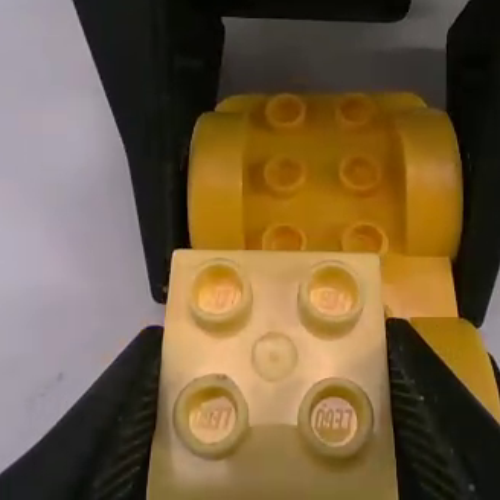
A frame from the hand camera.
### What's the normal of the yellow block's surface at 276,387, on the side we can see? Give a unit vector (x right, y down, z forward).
(-0.07, -0.33, -0.94)

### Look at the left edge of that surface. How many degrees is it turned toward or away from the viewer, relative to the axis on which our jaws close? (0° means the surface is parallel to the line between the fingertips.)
2 deg away

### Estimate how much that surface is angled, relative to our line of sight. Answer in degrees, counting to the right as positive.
-2

